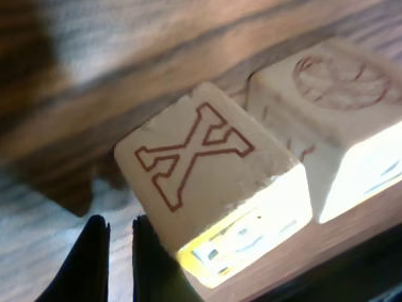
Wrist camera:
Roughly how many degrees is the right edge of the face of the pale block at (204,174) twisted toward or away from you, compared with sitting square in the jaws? toward me by 23 degrees
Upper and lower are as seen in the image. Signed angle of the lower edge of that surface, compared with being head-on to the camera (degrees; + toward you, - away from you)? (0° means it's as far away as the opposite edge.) 22
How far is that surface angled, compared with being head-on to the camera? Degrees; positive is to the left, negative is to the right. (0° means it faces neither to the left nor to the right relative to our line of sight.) 11
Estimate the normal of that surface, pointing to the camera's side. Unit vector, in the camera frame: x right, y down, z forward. (-0.19, -0.42, -0.89)
